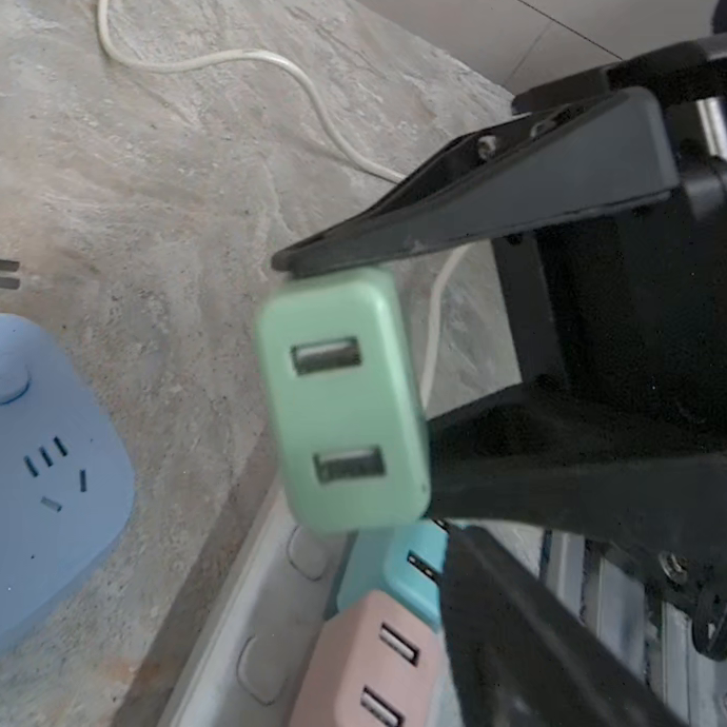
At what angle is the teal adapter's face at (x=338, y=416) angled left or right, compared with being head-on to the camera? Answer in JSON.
{"direction": "left", "degrees": 4}
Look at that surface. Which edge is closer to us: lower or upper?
the upper edge
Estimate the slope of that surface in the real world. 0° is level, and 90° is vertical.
54°
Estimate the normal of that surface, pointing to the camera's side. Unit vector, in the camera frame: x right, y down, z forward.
[-0.03, 0.22, -0.98]
